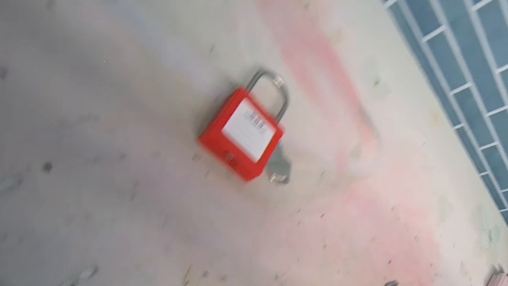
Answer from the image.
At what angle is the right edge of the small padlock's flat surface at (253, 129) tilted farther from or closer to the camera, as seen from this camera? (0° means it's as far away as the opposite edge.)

34° farther from the camera.

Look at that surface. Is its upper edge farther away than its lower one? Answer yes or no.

Yes.

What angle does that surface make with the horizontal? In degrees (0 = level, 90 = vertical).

0°.

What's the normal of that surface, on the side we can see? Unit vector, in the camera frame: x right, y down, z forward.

[0.52, -0.35, -0.78]

